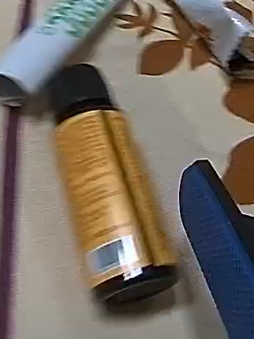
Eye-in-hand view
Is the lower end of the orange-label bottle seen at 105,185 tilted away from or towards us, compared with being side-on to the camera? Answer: towards
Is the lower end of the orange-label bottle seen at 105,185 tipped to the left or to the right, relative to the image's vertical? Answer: right
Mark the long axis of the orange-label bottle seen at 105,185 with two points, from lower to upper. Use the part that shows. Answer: 136,304 and 73,65
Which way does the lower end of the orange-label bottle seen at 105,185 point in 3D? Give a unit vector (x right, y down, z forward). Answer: x=0.26, y=0.86, z=-0.45
